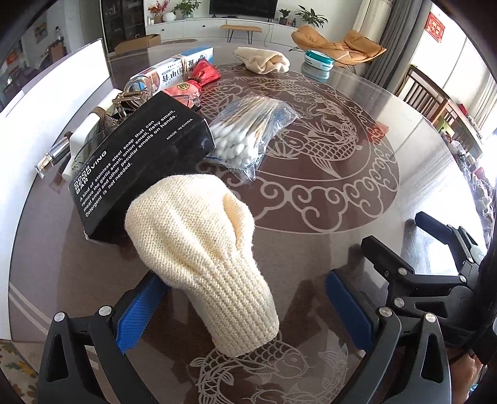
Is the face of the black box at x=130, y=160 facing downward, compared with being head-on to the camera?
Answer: No
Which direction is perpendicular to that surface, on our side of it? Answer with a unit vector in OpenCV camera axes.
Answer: (-0.04, -0.30, -0.95)
